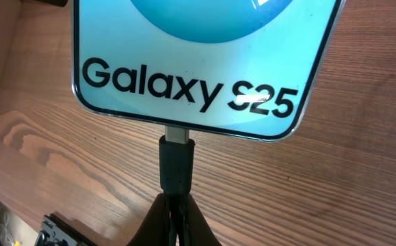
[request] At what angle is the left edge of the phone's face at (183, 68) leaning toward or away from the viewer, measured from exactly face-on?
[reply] away from the viewer by 3°
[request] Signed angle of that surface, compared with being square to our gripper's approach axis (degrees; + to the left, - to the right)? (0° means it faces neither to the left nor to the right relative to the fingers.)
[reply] 5
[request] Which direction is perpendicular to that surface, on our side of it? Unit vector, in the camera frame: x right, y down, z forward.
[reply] (0.00, 0.31, -0.95)
